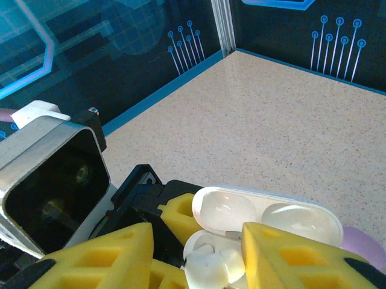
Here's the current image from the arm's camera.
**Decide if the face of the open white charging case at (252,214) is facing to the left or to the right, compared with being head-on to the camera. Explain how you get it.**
Normal (right, down, forward): (-0.52, 0.06, -0.85)
Result: left

